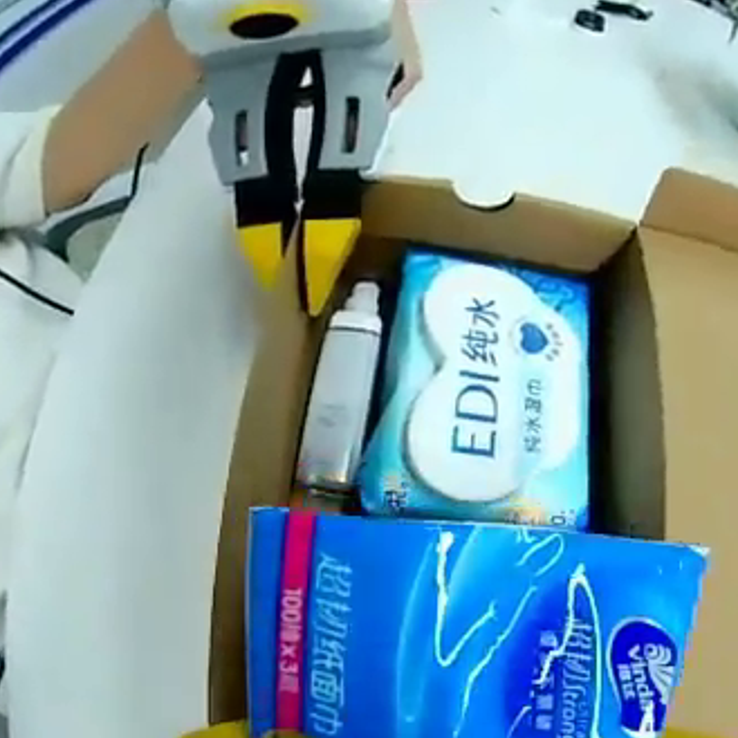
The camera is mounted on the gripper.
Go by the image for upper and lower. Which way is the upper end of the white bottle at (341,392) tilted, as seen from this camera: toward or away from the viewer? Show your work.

Ends: upper (366,279); lower (320,507)
Axis, lower to upper (right, down, forward): (0.16, -0.88, 0.45)
Result: Away

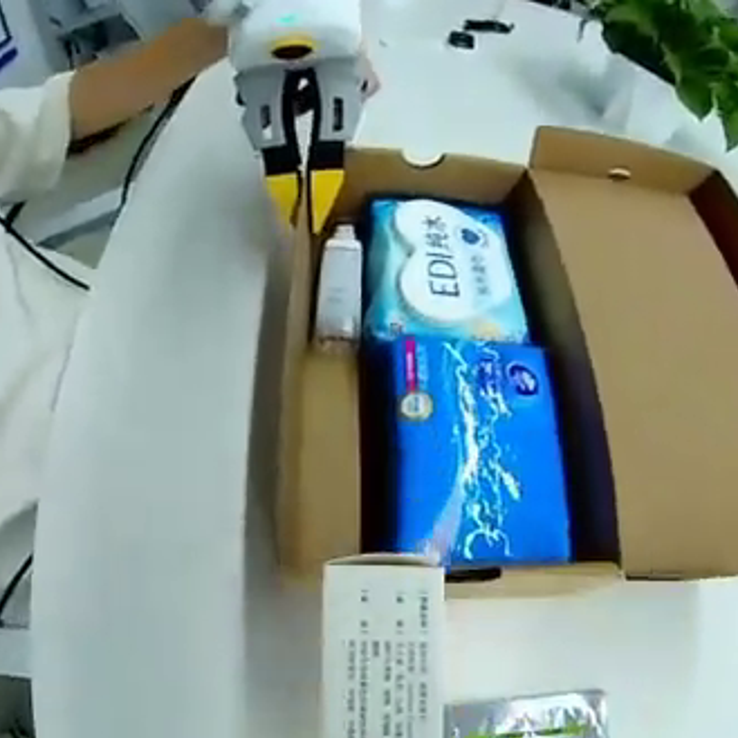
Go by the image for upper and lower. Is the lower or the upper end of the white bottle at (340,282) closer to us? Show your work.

Ends: upper (343,225); lower (338,341)
Axis, lower to upper (right, down, forward): (0.00, -0.85, 0.53)
Result: Lower

